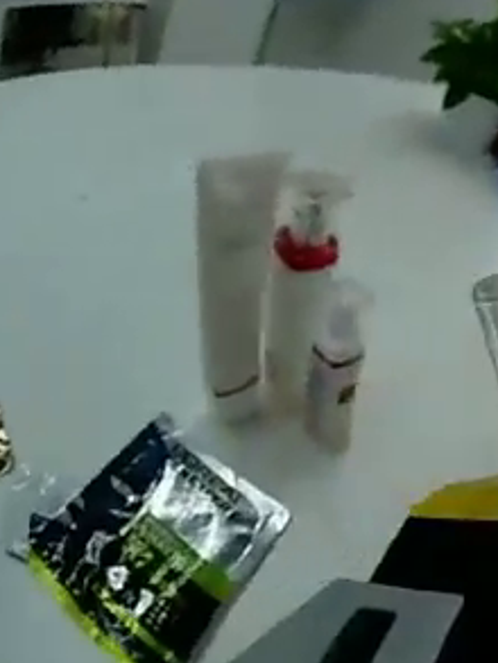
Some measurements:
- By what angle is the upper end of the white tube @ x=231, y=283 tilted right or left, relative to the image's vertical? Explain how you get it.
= Ends: upper x=245, y=148; lower x=236, y=419
Result: 2 degrees right.
